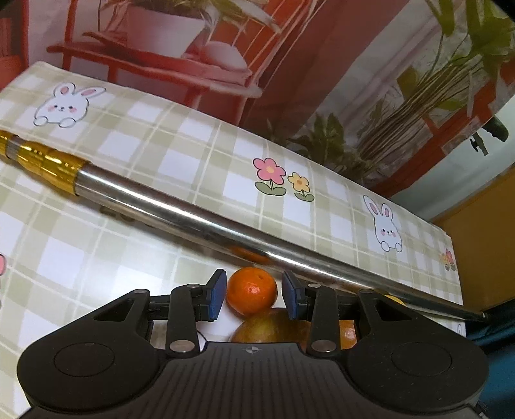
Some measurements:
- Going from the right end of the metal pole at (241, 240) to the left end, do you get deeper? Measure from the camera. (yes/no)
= No
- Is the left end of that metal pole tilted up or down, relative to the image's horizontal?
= Up
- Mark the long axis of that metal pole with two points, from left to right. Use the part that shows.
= (4, 141) and (486, 318)
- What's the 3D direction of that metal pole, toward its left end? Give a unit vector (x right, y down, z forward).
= (-0.89, -0.36, -0.26)
